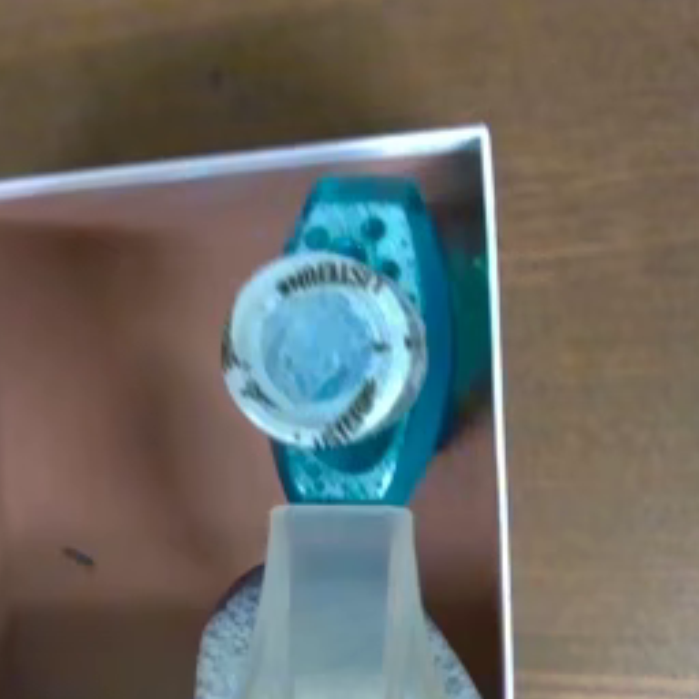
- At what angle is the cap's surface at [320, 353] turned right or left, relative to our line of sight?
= Left by 11°
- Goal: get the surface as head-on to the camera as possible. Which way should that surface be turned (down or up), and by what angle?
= 0°
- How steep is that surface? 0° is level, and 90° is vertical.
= 2°
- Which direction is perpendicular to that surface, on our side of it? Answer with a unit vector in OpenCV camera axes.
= [-0.16, -0.01, -0.99]
